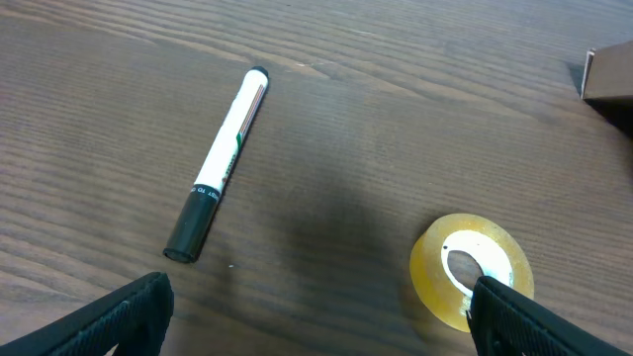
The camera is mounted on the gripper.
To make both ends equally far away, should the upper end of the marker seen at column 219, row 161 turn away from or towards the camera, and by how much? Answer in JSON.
{"turn": "towards", "degrees": 33}
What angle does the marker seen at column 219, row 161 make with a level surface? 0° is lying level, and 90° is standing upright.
1 deg
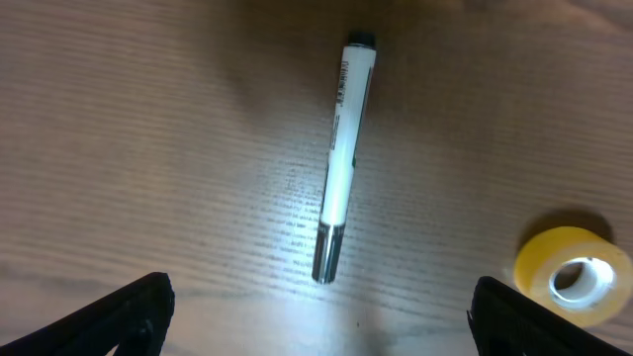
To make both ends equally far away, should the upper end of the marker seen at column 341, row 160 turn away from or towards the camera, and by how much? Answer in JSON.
{"turn": "away", "degrees": 17}
